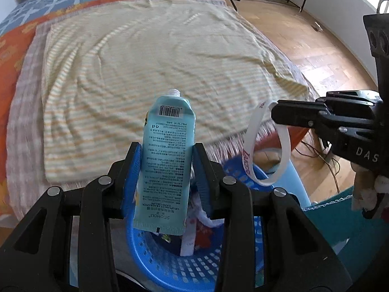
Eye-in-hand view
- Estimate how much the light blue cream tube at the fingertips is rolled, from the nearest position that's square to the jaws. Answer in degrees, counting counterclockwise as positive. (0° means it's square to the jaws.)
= -9
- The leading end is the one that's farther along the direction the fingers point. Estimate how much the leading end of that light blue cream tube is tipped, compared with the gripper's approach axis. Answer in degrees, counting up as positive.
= 53
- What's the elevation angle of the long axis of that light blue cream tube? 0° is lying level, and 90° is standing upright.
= 14°.
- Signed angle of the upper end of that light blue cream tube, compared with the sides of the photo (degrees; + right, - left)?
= 7
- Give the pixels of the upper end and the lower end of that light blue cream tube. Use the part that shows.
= [175, 89] and [156, 233]
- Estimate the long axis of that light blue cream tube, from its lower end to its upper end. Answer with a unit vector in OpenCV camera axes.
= (0.08, -0.98, 0.16)
